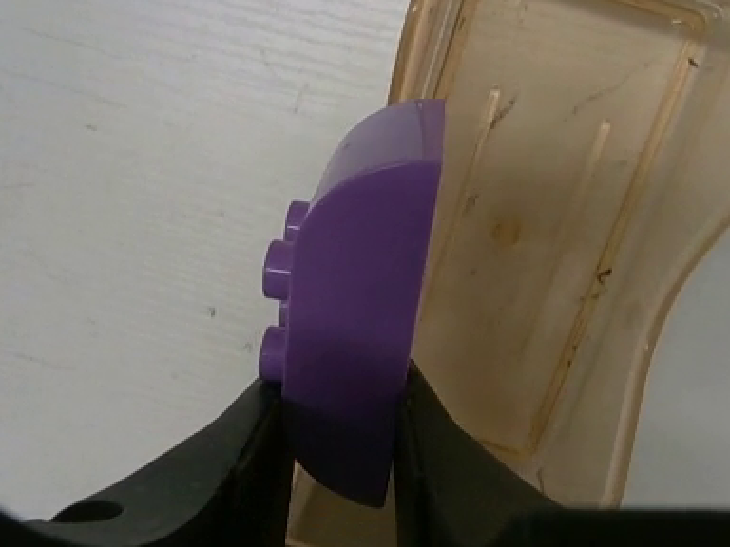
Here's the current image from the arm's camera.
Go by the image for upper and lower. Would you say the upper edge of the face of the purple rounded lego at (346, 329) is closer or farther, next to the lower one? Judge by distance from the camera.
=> closer
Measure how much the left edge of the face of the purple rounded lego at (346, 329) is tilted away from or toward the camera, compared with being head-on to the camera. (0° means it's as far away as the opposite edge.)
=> 8° away
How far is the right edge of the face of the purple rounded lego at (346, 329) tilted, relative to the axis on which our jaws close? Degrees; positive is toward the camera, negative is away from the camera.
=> 4
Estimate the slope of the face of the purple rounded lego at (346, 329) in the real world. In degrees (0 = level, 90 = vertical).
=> 6°
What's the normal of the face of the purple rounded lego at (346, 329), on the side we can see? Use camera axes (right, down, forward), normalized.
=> [-0.10, 0.39, -0.92]
